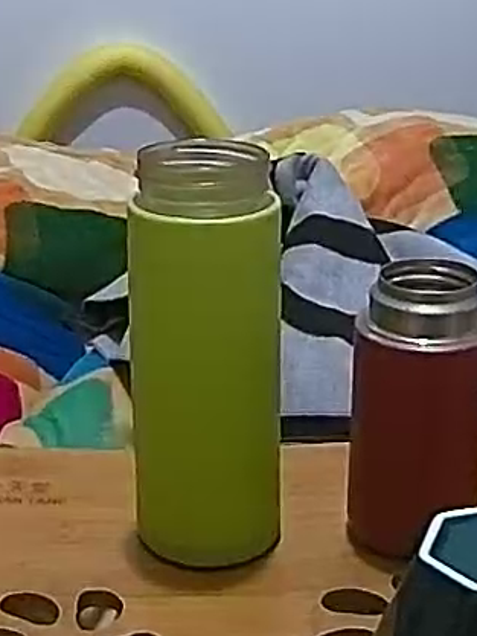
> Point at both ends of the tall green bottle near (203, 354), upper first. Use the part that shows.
(192, 139) and (218, 567)
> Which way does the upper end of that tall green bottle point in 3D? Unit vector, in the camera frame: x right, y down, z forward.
(-0.04, -0.92, -0.38)
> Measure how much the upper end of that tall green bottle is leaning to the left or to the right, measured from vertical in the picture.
3 degrees left.
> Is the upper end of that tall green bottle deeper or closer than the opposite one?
Closer.
